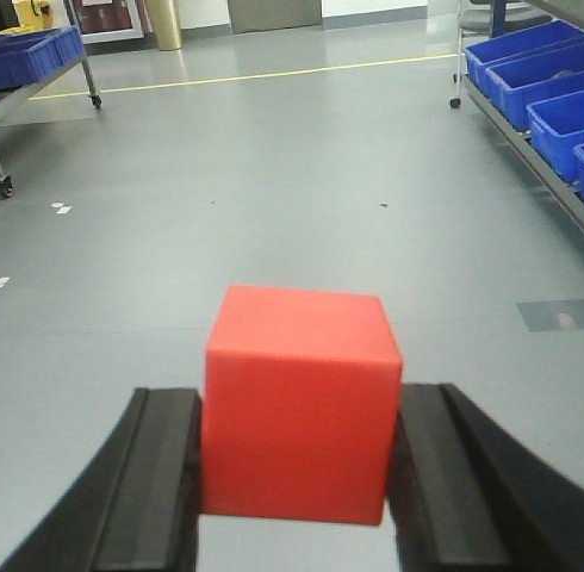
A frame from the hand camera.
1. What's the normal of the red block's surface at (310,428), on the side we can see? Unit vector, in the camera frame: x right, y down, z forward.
(0.03, 0.43, -0.90)
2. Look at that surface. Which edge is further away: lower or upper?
lower
